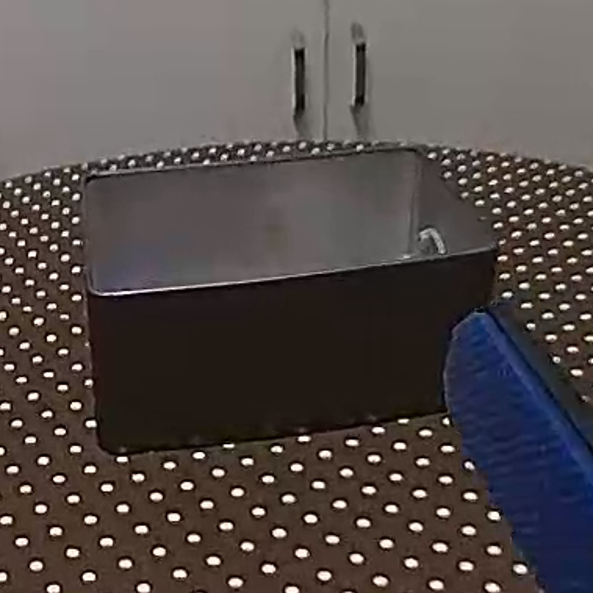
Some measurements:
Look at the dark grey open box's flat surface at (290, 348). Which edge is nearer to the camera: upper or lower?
The upper edge.
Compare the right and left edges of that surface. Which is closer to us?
The left edge.
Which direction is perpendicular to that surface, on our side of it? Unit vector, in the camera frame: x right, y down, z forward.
x=0.23, y=0.51, z=-0.83
